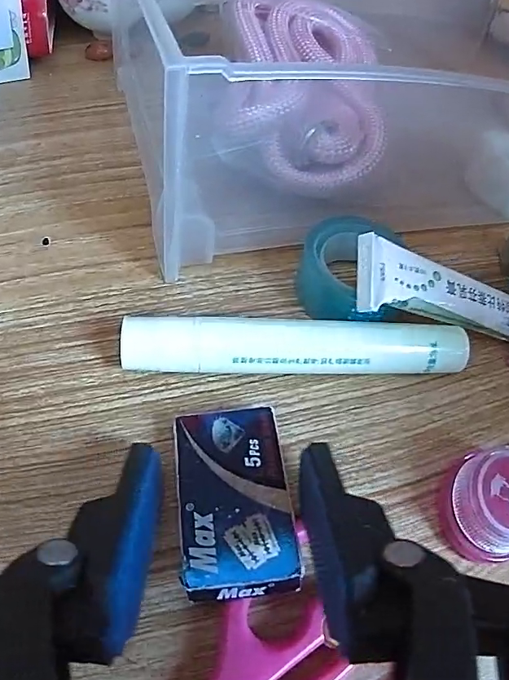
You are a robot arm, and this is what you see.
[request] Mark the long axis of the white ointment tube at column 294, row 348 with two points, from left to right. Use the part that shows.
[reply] column 119, row 341 and column 468, row 353
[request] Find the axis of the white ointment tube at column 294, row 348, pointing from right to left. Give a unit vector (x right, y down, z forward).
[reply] [-0.99, -0.04, -0.13]
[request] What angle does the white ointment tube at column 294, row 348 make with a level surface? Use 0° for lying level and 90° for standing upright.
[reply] 0 deg
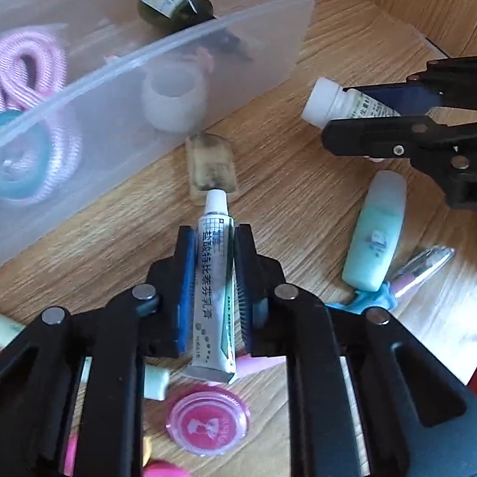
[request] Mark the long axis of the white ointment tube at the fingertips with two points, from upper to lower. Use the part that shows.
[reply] column 218, row 189 and column 210, row 382
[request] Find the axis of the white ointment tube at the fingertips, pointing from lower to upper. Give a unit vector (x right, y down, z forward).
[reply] [-0.01, -0.87, 0.49]
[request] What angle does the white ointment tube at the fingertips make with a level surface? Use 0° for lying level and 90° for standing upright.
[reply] 11 deg
